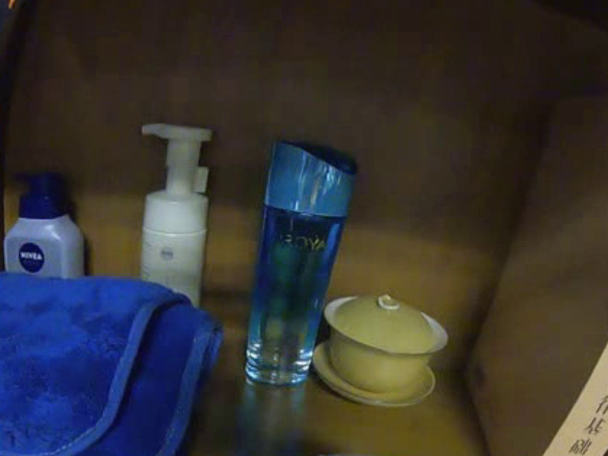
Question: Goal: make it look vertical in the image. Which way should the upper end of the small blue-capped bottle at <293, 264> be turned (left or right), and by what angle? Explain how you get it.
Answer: Ends: upper <316, 144>; lower <273, 384>
Result: turn it left by 10 deg

